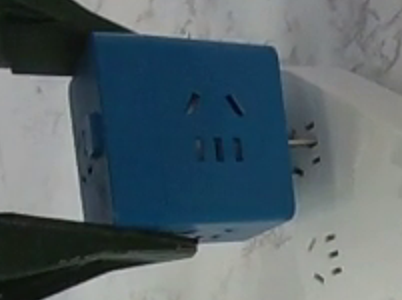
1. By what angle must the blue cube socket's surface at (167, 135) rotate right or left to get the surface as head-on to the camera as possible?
turn it 14 degrees left
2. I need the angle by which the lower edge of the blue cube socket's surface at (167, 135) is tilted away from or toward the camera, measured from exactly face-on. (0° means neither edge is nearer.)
14 degrees toward the camera
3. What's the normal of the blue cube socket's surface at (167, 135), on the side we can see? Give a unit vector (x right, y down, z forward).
[0.26, -0.22, -0.94]
